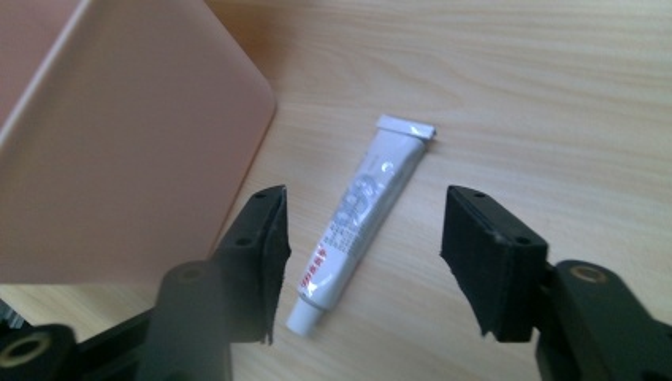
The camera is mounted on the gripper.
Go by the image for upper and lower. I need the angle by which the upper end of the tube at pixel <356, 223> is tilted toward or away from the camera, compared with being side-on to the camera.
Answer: away from the camera by 8 deg
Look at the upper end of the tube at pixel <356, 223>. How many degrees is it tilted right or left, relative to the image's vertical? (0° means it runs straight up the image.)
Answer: right by 28 deg
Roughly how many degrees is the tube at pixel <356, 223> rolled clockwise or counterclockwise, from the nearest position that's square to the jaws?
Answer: clockwise by 32 deg
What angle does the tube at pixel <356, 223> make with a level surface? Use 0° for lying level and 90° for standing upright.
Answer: 3 deg
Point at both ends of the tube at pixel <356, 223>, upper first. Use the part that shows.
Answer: <413, 116> and <296, 333>
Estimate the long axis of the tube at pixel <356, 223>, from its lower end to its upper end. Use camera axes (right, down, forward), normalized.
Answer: x=0.48, y=-0.86, z=0.17
